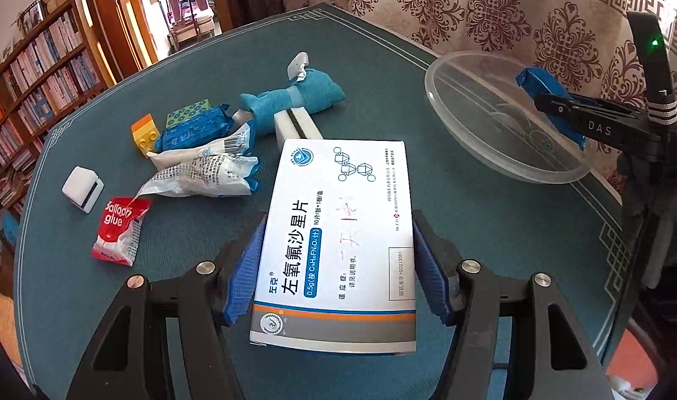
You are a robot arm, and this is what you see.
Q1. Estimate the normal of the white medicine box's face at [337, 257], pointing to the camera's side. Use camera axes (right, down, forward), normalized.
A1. [-0.02, -0.46, -0.89]

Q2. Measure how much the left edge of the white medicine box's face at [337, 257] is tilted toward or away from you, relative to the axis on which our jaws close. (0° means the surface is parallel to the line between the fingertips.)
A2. Away from me by 2 degrees

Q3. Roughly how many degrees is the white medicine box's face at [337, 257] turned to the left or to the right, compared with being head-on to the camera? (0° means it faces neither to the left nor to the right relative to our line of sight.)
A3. To the left by 1 degree

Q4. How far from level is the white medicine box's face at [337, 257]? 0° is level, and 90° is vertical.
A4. 5 degrees

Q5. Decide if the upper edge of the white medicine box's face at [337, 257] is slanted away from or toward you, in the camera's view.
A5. Away from me

